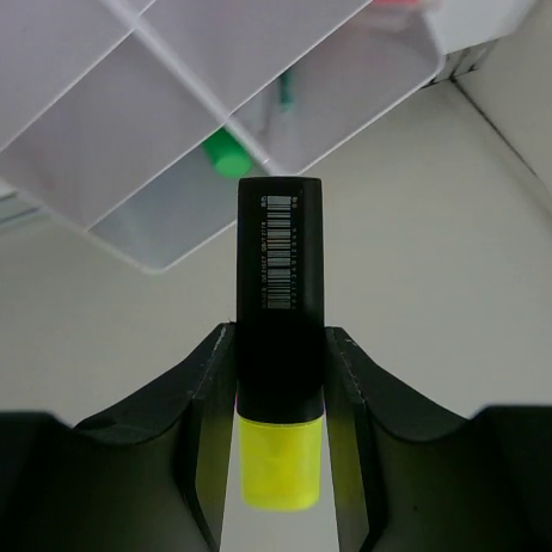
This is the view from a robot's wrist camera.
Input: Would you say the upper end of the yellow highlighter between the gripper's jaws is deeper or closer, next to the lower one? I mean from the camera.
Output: closer
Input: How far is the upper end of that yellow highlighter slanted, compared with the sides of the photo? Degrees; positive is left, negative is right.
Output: -1
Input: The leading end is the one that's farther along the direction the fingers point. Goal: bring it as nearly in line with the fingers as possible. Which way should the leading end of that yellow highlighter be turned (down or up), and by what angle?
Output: turn it down by 49°
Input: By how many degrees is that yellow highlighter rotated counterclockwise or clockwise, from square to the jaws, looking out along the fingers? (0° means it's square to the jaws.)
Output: clockwise by 2°
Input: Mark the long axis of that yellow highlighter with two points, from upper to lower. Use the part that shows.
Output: (283, 178) and (277, 510)
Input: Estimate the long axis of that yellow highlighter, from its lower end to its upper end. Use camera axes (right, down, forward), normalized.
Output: x=0.01, y=-0.99, z=-0.16
